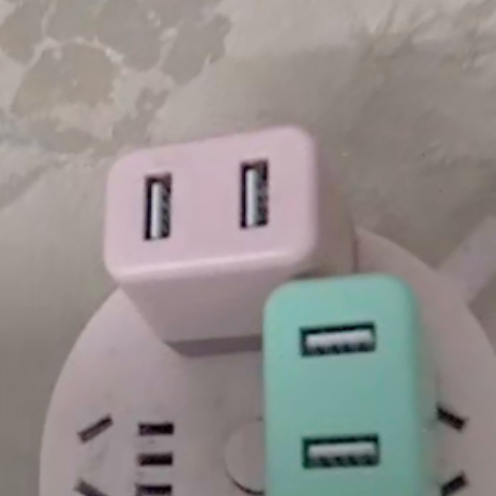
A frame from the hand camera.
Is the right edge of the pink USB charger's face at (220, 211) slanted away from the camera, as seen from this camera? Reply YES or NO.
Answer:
NO
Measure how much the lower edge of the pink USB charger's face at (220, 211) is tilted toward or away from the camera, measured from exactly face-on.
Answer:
Toward the camera by 25 deg
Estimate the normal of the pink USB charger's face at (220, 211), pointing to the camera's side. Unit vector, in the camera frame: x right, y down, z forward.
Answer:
[-0.24, -0.38, -0.89]
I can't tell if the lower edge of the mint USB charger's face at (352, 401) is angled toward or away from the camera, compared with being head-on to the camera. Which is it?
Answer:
Toward the camera
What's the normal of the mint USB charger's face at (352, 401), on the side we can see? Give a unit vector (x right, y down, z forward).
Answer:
[-0.20, -0.35, -0.91]
